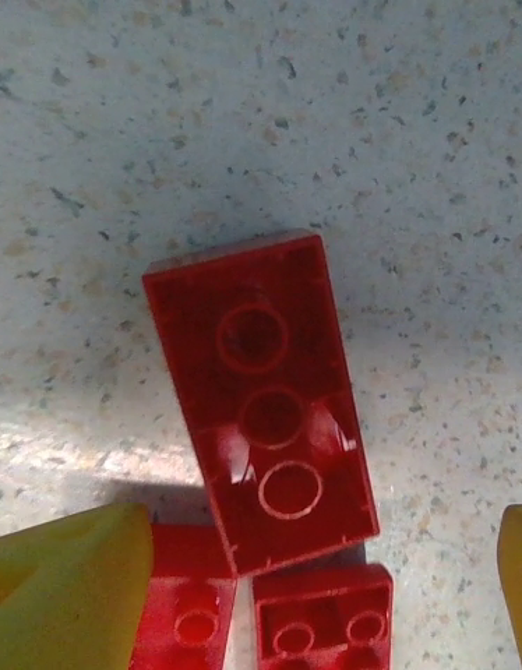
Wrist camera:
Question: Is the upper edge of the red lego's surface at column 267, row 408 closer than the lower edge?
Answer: Yes.

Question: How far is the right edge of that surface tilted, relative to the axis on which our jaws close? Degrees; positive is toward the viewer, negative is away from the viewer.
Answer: -12

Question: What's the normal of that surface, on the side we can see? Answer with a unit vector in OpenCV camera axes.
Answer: x=0.10, y=0.26, z=-0.96

